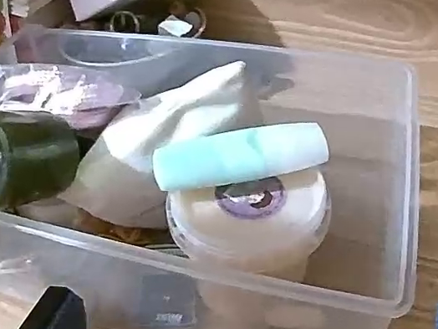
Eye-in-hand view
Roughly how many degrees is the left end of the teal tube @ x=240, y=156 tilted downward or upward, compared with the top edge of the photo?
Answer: 11 degrees down.
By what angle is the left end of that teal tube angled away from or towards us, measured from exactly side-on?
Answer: 5 degrees towards.
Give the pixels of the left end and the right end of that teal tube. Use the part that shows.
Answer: x=153, y=173 and x=327, y=140
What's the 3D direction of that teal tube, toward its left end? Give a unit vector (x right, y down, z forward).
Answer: (-0.98, 0.19, -0.04)
